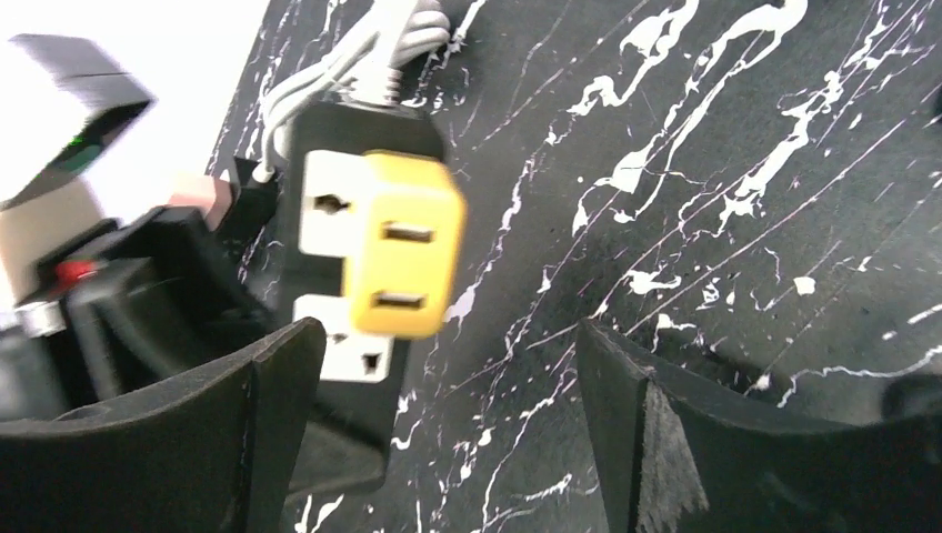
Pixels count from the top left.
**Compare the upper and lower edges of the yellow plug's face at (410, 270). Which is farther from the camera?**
lower

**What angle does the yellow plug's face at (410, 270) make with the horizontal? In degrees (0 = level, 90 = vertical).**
54 degrees

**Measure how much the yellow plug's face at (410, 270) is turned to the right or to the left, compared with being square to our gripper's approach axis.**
right by 7 degrees

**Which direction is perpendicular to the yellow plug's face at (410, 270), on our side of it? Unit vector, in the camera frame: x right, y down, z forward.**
[0.12, 0.36, -0.93]

